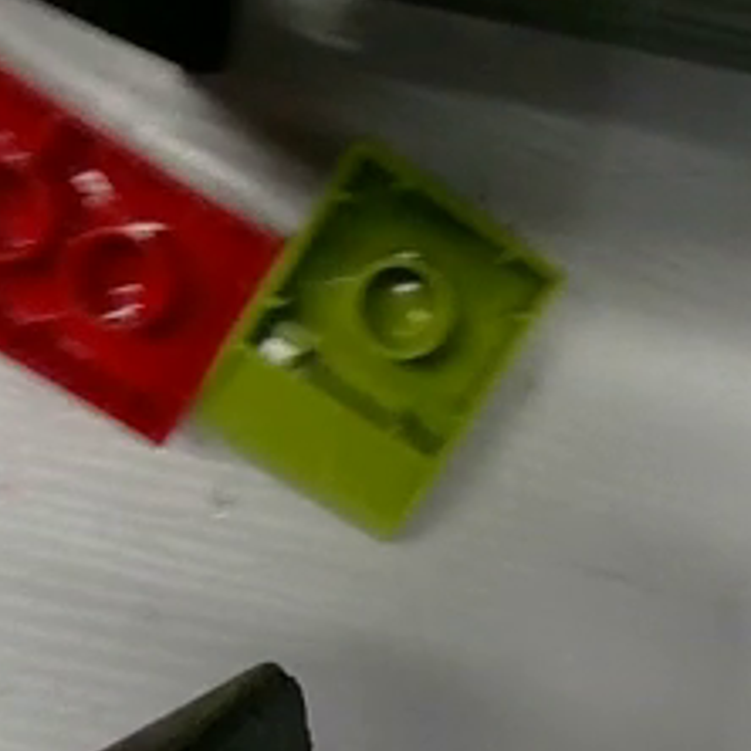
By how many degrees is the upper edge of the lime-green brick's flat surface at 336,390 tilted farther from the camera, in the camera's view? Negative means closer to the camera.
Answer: -4
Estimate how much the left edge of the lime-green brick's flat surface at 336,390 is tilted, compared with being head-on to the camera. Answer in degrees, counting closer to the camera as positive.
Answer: -5
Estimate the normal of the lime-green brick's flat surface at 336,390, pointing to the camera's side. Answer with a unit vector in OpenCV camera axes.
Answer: x=-0.06, y=0.06, z=-1.00
